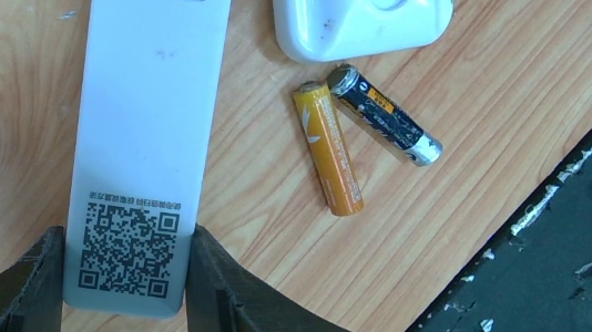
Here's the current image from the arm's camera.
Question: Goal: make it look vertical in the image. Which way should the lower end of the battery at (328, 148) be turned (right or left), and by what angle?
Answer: Turn it 17° left

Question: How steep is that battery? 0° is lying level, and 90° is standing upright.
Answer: 1°

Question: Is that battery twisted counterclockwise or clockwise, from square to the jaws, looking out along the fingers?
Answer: Counterclockwise

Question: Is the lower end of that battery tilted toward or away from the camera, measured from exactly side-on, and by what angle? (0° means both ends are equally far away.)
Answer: 17° away from the camera

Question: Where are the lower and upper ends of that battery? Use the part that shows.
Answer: (349, 215) and (307, 82)

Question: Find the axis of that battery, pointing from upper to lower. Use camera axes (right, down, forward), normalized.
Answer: [0.29, 0.91, 0.30]

